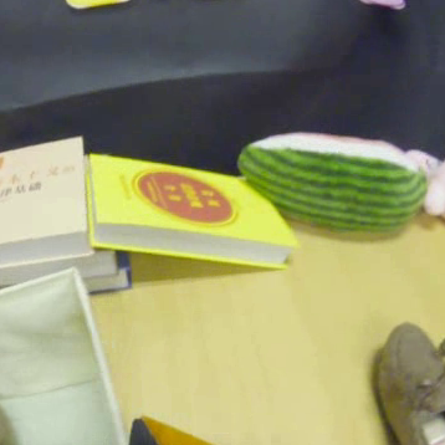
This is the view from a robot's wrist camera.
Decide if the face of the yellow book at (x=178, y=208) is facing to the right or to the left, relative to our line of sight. right
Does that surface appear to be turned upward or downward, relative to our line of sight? up
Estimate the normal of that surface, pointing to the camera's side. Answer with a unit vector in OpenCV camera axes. (0.36, -0.80, -0.49)
